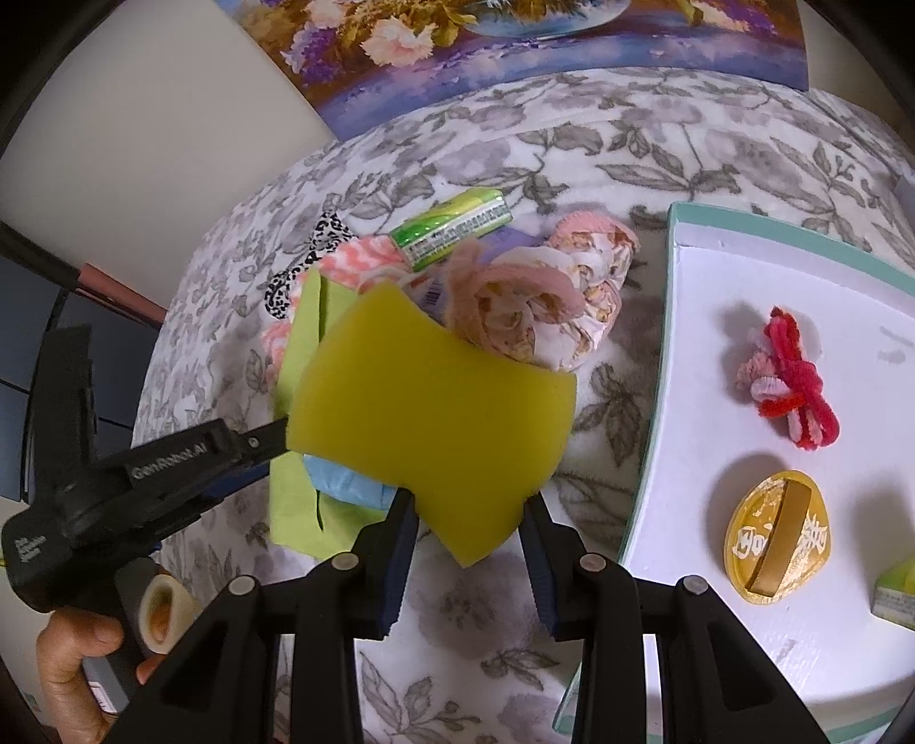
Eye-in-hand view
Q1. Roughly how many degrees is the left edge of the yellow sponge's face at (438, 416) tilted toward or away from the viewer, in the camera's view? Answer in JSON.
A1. {"direction": "away", "degrees": 7}

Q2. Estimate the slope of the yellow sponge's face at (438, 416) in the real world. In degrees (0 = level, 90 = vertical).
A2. 23 degrees

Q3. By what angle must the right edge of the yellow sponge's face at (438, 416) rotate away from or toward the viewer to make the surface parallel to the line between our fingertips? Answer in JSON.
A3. {"turn": "away", "degrees": 3}

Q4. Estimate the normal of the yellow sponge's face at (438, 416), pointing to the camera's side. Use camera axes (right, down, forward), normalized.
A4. [-0.07, -0.23, -0.97]

